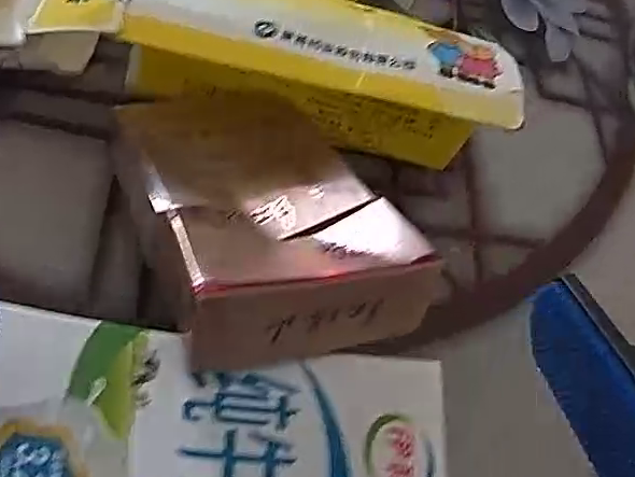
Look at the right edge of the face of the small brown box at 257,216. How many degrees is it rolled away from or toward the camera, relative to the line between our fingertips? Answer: away from the camera by 7 degrees
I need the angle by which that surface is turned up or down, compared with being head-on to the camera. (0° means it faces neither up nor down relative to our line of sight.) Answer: up by 54 degrees
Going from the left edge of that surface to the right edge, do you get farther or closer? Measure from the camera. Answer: farther
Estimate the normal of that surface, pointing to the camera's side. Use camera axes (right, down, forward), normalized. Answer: [0.17, -0.79, -0.59]
